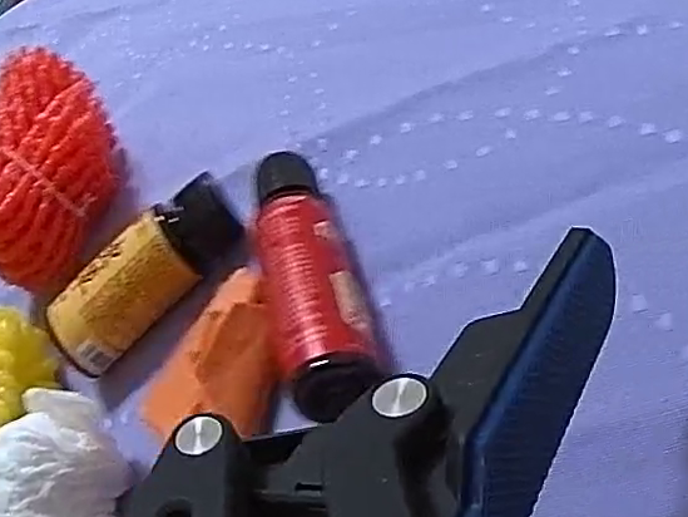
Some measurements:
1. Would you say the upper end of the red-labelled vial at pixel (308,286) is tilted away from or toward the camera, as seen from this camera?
away from the camera
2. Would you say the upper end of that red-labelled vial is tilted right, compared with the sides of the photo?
nope
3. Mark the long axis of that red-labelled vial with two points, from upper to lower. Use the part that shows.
(281,152) and (347,417)
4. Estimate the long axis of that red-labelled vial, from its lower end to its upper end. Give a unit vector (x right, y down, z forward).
[-0.20, -0.72, 0.66]
